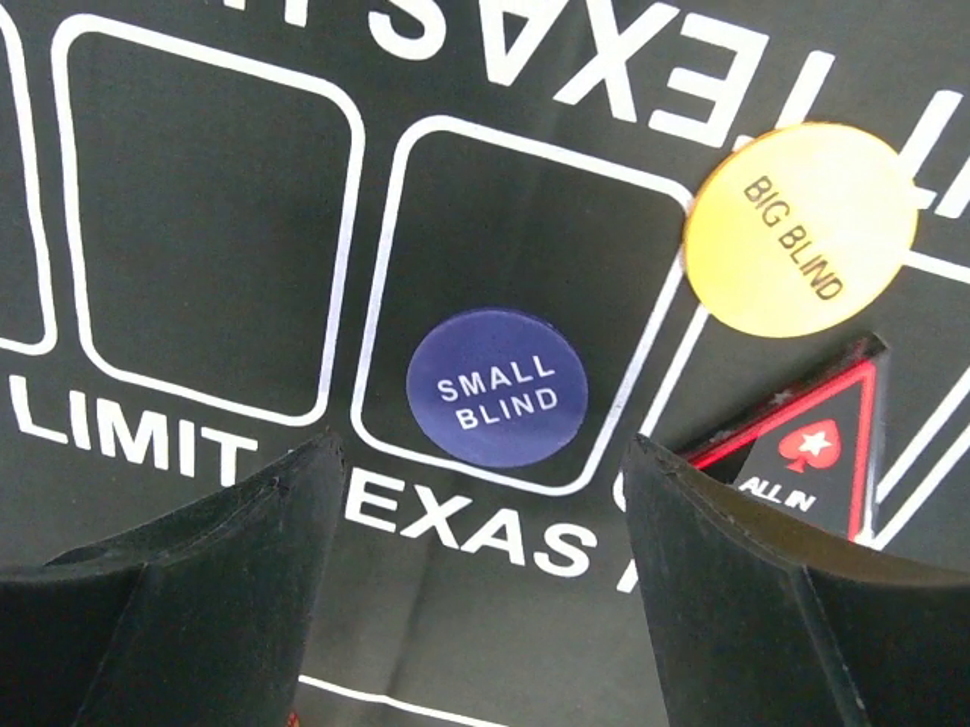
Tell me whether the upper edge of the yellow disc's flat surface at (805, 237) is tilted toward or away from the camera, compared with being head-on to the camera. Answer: Toward
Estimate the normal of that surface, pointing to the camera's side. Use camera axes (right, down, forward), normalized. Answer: x=-0.08, y=0.45, z=-0.89
